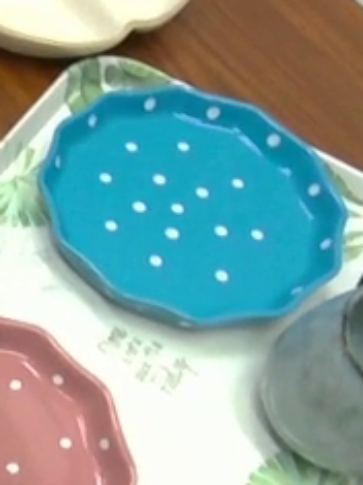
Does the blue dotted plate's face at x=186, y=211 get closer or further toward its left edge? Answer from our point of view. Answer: closer
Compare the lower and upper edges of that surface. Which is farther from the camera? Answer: the upper edge
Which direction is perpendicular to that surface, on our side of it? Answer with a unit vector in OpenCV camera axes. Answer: x=0.33, y=-0.59, z=-0.74
